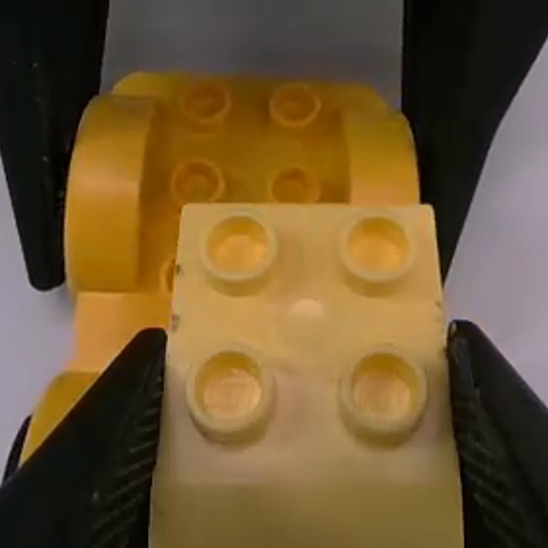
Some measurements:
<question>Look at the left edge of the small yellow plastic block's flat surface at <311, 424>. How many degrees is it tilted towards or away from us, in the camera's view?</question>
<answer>Towards by 2 deg.</answer>
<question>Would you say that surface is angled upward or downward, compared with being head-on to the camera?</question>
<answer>Up.</answer>
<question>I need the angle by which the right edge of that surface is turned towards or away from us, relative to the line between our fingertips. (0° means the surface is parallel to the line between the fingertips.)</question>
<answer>Away by 2 deg.</answer>
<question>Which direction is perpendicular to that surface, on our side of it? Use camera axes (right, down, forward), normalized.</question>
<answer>x=0.00, y=-0.39, z=-0.92</answer>
